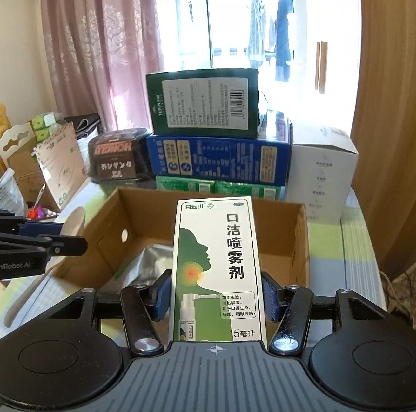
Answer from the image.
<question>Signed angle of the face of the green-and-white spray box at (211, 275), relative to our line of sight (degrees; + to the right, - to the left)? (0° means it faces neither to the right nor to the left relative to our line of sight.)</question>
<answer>-7</answer>
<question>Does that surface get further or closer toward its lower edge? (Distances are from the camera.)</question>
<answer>Closer</answer>
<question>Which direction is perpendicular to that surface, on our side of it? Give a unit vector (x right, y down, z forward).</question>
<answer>[-0.12, -0.62, -0.77]</answer>
